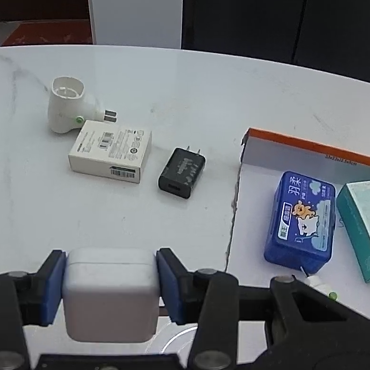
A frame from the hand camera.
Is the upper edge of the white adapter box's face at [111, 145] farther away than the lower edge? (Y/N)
Y
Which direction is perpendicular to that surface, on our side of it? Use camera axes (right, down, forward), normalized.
x=0.09, y=-0.63, z=-0.78
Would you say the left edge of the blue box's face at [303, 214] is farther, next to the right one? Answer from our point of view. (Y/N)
N
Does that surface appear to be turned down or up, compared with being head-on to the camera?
up
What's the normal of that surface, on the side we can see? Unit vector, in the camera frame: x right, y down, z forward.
x=0.07, y=-0.63, z=-0.77
